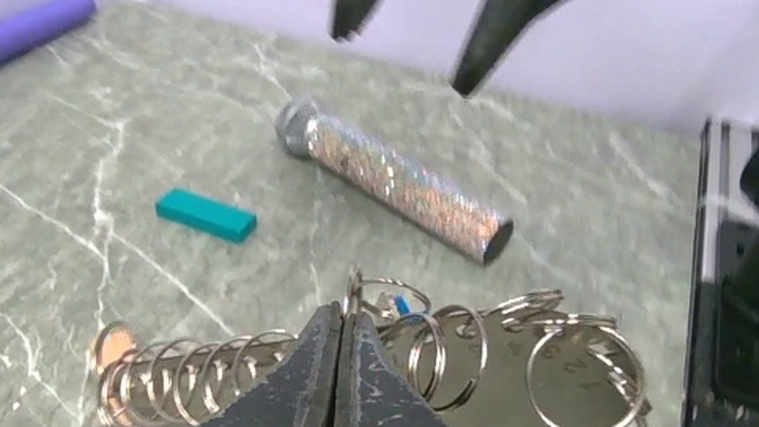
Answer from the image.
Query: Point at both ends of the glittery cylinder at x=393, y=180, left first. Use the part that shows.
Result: x=280, y=113 and x=504, y=246
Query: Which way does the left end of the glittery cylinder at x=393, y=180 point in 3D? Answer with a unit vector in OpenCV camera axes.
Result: (-0.75, -0.47, 0.47)
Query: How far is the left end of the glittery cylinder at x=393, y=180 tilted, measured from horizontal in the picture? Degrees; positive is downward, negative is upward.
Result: -31
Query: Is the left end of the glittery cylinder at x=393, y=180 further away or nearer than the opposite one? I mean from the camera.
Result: further away
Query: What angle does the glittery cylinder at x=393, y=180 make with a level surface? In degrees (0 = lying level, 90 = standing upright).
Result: 2 deg
